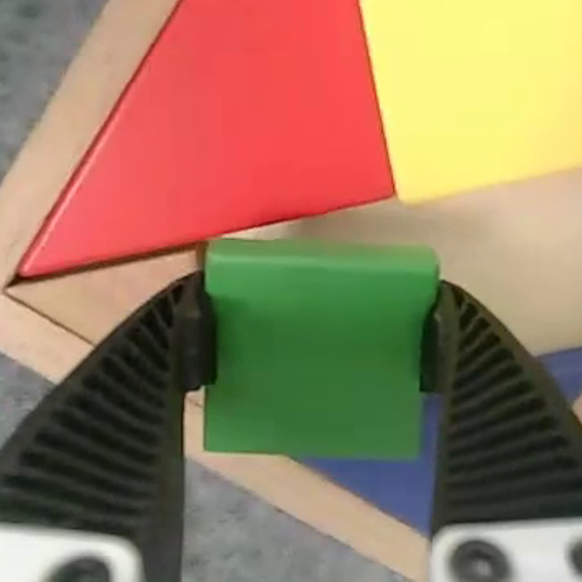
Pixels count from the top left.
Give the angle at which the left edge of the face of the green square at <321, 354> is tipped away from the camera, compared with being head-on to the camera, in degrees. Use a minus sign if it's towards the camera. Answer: 2
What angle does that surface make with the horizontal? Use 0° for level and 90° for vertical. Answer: 5°
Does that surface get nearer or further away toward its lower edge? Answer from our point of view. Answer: further away
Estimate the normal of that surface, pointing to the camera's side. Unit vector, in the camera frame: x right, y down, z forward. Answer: x=-0.08, y=0.37, z=-0.93
